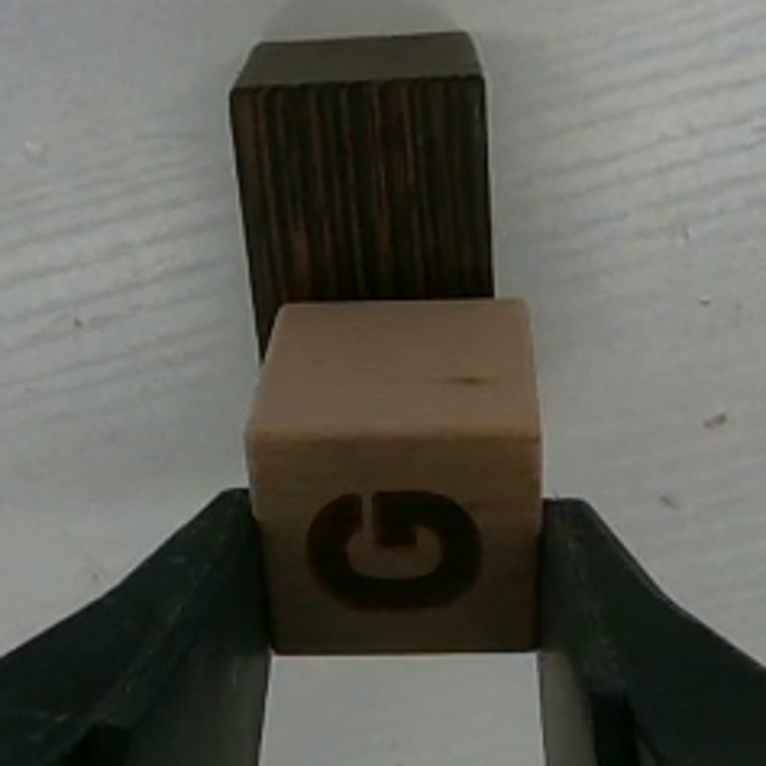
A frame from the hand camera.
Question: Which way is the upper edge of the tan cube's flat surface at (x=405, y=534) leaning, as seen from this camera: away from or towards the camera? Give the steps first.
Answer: Normal (right, down, forward): [-0.03, 0.50, -0.87]
Result: towards the camera

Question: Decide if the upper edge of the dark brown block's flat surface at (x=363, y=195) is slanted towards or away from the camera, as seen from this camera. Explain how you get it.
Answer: Normal (right, down, forward): [-0.01, 0.41, -0.91]
Result: towards the camera

